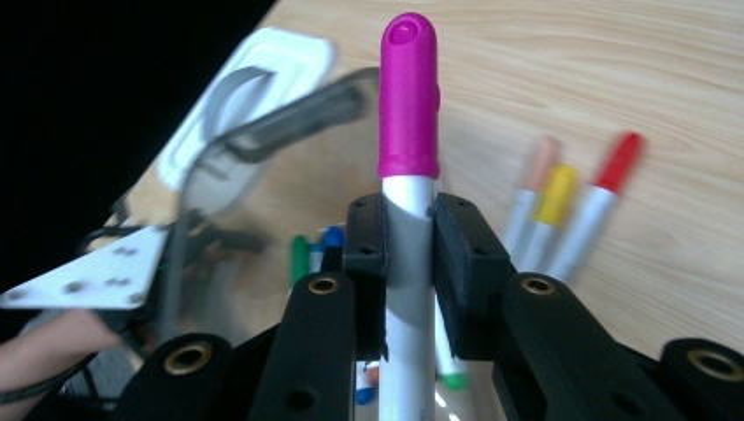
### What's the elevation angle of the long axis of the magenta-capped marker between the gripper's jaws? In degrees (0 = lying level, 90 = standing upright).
19°.

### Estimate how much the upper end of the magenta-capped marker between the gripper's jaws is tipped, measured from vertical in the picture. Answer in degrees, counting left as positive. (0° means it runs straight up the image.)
-1

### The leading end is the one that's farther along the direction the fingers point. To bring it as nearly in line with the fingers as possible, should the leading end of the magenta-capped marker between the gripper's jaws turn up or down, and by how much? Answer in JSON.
{"turn": "down", "degrees": 70}

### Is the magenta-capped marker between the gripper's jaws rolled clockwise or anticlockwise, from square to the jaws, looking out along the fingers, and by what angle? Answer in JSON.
{"direction": "clockwise", "degrees": 1}

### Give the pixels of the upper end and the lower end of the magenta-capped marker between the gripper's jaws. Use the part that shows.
(409, 13) and (407, 178)

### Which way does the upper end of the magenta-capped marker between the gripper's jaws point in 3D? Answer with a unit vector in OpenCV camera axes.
x=0.02, y=-1.00, z=0.04

